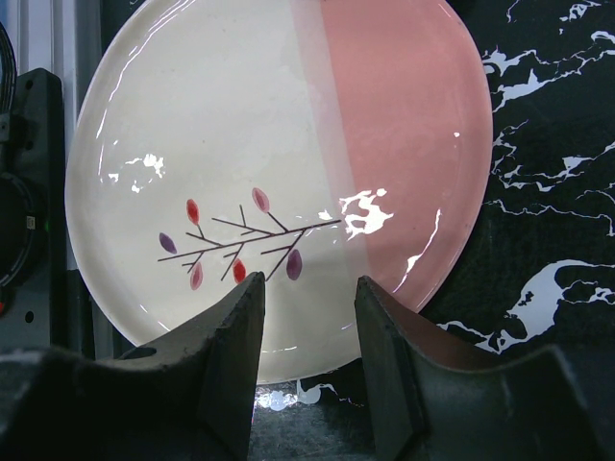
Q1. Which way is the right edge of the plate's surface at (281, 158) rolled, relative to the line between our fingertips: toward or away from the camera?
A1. Toward.

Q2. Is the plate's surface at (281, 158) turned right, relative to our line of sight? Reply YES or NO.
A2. NO

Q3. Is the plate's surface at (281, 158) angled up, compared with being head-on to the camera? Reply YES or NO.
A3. YES

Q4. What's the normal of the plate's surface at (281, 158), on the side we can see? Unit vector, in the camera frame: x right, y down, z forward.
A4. (-0.30, -0.14, -0.94)

